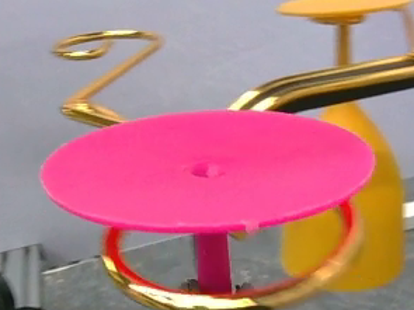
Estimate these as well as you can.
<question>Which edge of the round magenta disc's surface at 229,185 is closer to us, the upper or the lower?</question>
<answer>Lower</answer>
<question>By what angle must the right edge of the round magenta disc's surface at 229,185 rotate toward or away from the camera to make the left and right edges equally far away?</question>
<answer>Turn it away from the camera by 5°</answer>
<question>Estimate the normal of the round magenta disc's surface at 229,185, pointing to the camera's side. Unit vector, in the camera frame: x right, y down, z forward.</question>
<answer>(-0.05, -0.94, -0.34)</answer>
